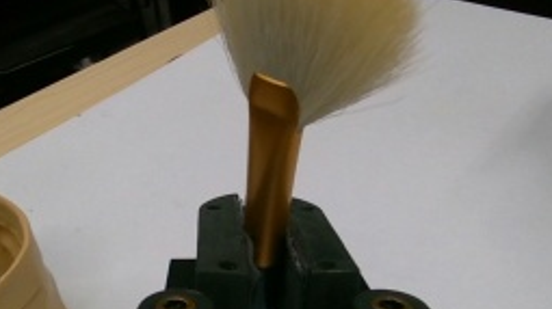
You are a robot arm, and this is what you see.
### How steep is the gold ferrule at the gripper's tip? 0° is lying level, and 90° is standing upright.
79 deg

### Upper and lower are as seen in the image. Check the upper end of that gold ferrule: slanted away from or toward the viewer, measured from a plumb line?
Away

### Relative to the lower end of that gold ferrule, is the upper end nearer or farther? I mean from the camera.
Nearer

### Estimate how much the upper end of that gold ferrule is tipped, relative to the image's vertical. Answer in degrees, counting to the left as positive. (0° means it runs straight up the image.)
-6

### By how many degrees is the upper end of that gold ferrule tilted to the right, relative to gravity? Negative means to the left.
3

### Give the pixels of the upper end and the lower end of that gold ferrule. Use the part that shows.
<282, 75> and <261, 267>

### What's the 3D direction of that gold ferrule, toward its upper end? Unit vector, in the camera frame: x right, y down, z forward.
x=0.09, y=-0.90, z=-0.43

